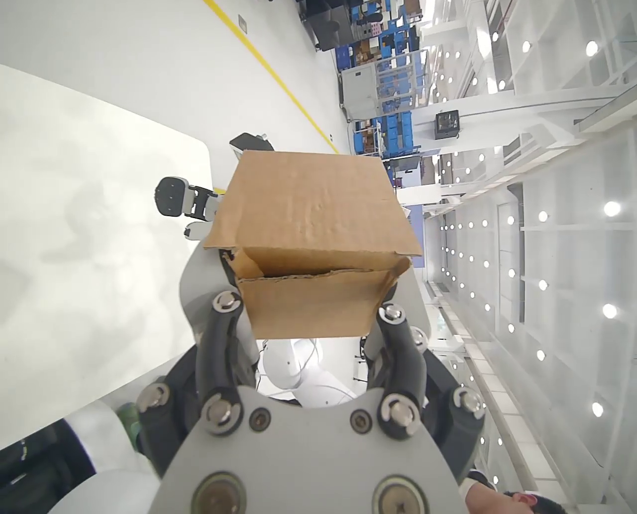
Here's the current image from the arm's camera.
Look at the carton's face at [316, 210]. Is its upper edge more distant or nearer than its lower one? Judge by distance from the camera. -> more distant
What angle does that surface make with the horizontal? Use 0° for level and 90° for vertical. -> 69°
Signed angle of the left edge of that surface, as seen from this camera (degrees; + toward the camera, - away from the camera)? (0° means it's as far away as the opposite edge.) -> 5
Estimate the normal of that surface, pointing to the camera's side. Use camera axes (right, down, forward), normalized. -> x=0.06, y=-0.62, z=-0.78
